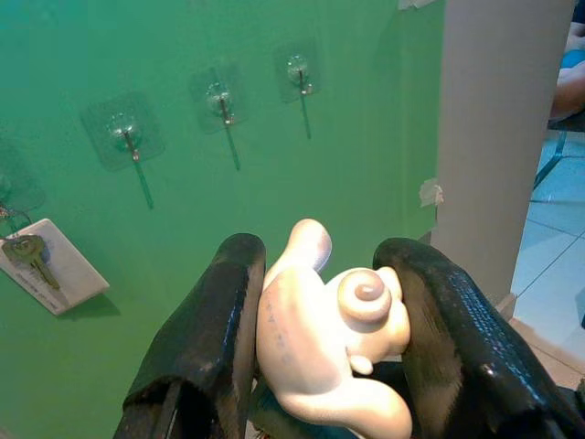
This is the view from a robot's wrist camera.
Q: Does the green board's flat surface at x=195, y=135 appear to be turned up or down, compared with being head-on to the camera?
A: down
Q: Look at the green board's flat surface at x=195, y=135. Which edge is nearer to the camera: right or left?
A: the left edge
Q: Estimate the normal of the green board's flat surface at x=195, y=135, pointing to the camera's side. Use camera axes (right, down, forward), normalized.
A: x=0.58, y=0.32, z=-0.75
